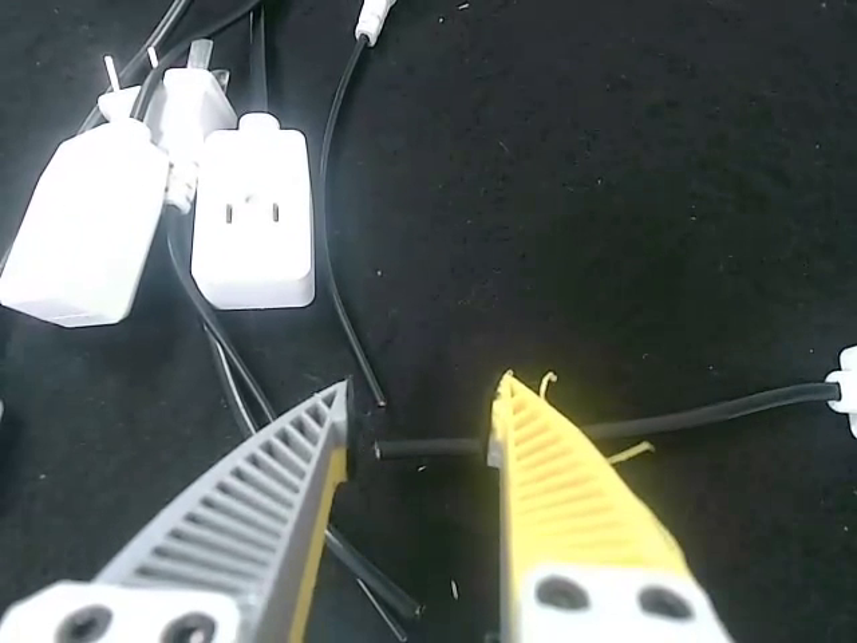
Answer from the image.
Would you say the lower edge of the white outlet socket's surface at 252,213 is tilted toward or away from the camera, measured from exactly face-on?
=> toward the camera
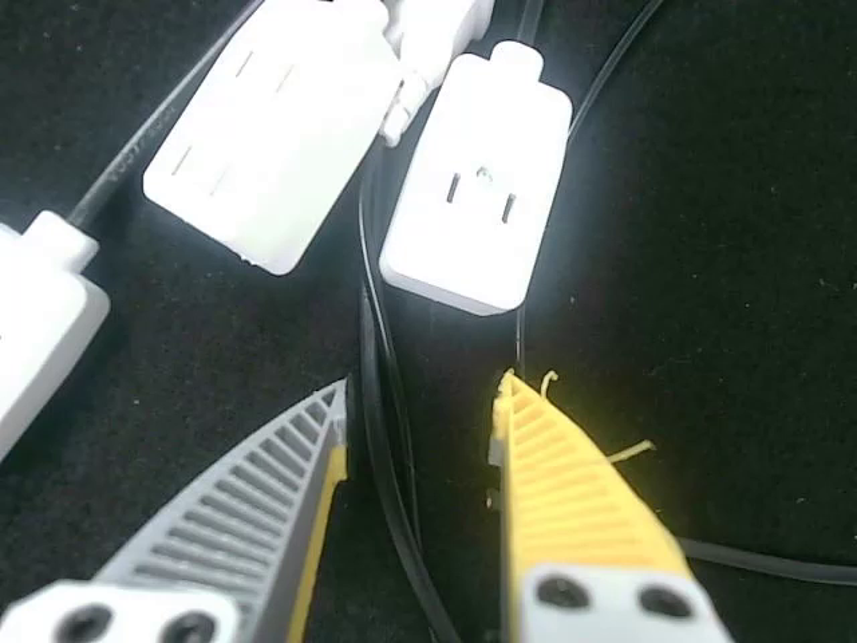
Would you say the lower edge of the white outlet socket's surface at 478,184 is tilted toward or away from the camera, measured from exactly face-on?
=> toward the camera
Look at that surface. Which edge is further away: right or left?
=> the right edge
